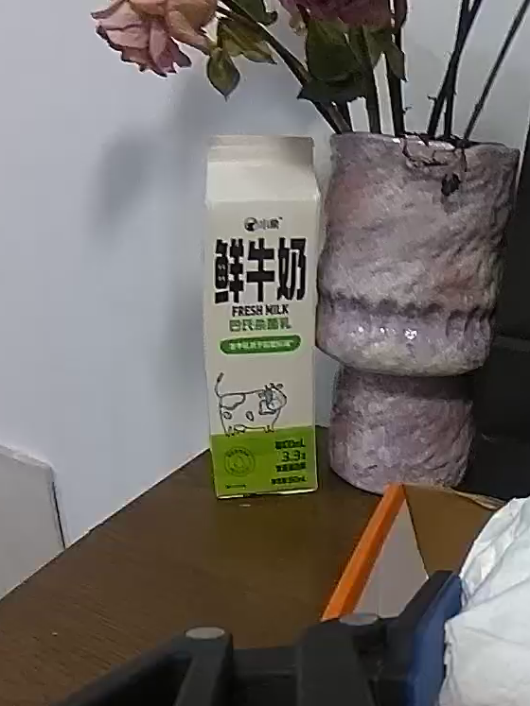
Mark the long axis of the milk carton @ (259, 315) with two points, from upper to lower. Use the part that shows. (271, 136) and (261, 495)
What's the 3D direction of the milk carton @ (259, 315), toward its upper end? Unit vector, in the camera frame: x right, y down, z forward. x=0.01, y=-0.96, z=-0.27
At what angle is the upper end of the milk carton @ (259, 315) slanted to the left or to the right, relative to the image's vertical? 2 deg right
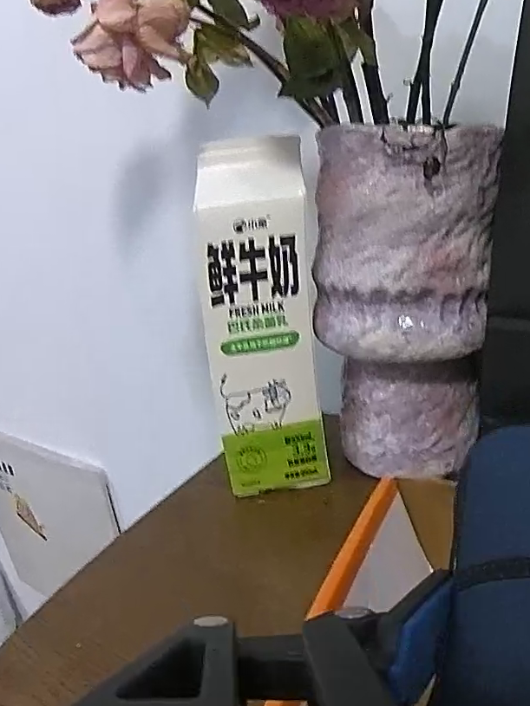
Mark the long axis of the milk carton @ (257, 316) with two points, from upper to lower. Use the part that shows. (246, 138) and (284, 492)
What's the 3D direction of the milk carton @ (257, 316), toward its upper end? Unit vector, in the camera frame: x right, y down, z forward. x=-0.14, y=-0.95, z=-0.27
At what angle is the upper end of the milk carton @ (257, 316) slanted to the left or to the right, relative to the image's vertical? 6 deg left
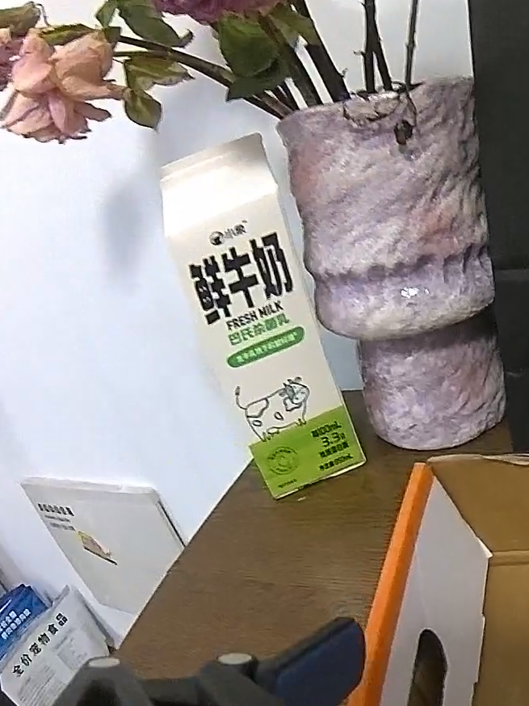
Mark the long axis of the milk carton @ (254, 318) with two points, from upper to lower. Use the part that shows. (208, 148) and (315, 486)
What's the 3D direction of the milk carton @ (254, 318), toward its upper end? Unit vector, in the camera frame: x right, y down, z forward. x=-0.33, y=-0.89, z=-0.30
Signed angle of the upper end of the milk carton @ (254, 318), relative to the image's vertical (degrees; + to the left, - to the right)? 18
